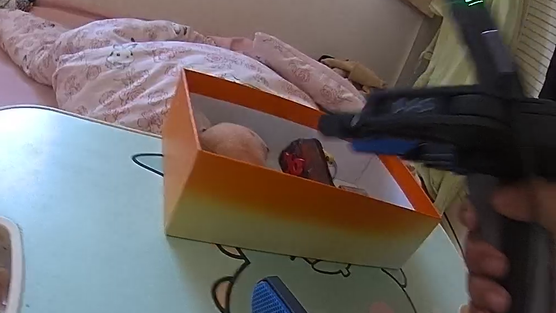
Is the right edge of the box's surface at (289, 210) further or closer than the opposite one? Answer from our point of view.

further

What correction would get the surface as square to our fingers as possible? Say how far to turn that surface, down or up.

turn it 25° up

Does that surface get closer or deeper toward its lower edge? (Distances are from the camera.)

deeper

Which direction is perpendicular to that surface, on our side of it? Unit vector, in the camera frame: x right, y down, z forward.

(0.28, 0.58, -0.77)

